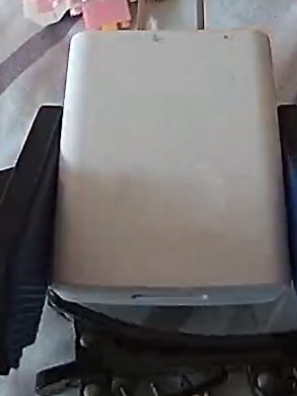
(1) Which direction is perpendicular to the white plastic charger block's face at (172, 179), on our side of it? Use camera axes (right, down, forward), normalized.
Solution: [-0.14, -0.28, -0.95]
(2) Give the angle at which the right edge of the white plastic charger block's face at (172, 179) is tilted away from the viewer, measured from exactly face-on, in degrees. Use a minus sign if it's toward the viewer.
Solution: -7
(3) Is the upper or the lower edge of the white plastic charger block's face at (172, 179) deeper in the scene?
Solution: Upper.
